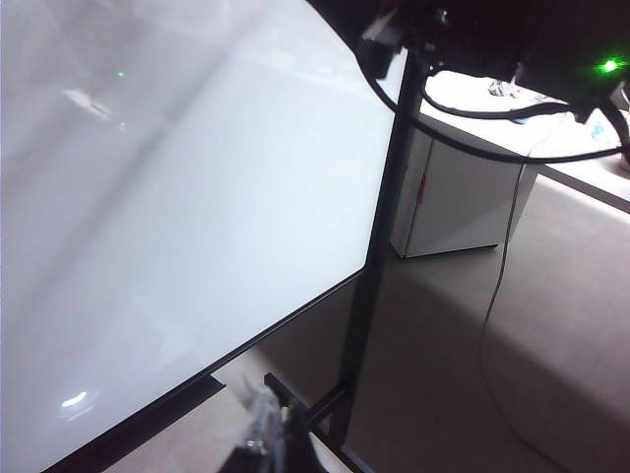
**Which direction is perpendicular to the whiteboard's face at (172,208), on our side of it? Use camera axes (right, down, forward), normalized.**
(0.70, 0.44, -0.56)

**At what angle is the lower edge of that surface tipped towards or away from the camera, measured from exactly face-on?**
28° away from the camera

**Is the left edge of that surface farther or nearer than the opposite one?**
nearer

